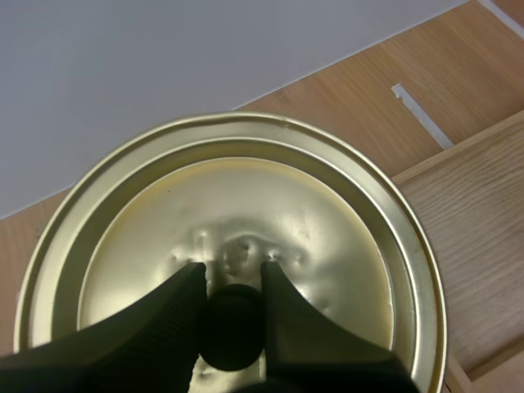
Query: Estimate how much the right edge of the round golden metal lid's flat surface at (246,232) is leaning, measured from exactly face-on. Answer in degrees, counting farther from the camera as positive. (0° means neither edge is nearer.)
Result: -3
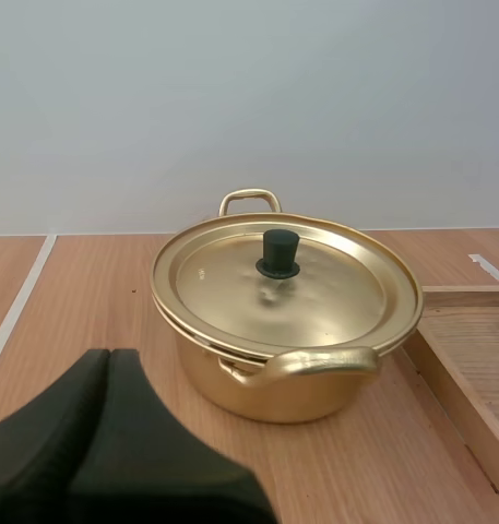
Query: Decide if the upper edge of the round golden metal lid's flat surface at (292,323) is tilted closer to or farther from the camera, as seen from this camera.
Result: farther
